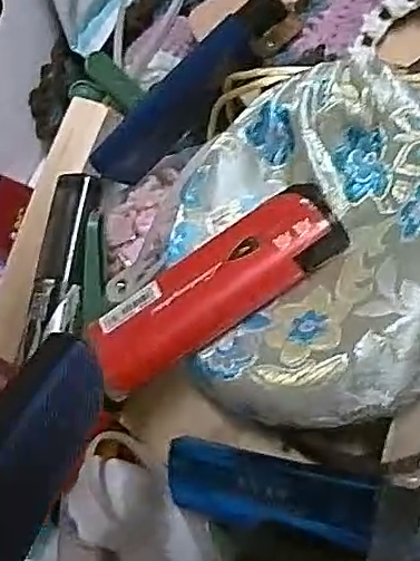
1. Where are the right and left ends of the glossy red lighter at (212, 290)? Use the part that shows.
(330, 205) and (95, 373)
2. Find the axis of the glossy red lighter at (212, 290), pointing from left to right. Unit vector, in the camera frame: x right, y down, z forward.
(0.81, -0.58, -0.11)
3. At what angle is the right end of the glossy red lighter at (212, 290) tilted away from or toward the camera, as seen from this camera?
7 deg toward
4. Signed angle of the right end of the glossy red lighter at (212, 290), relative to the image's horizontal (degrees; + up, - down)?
35
